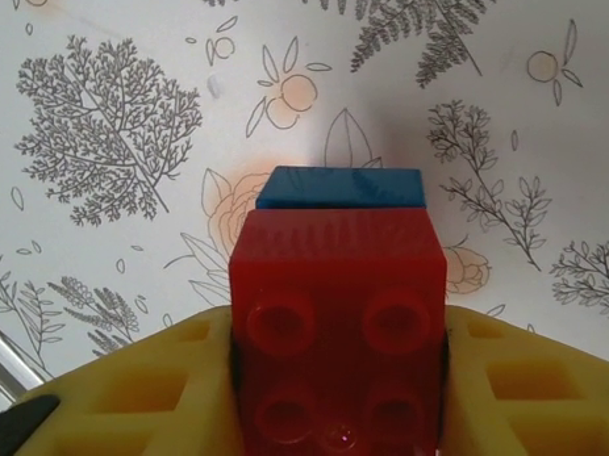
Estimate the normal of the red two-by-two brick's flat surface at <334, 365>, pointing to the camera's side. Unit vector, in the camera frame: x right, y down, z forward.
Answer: [-0.06, 0.31, -0.95]
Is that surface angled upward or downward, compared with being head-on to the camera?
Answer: Down
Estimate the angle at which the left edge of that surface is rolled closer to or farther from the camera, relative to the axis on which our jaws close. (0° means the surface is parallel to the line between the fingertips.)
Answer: Farther by 1 degree
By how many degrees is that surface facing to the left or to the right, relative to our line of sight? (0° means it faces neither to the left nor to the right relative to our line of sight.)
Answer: 0 degrees
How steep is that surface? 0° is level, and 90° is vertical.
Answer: 10 degrees
